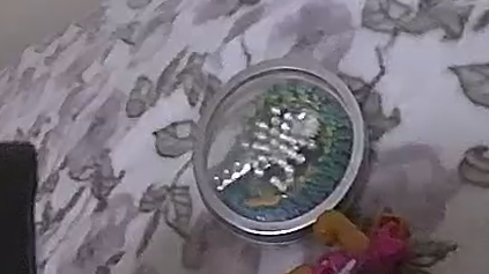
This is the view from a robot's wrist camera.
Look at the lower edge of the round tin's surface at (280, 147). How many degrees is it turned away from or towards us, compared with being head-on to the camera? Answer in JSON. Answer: {"direction": "towards", "degrees": 22}
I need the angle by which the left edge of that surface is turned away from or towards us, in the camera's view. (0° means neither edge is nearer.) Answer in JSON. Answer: {"direction": "away", "degrees": 12}
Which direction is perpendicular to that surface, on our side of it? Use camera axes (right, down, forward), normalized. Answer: [-0.25, -0.38, -0.89]
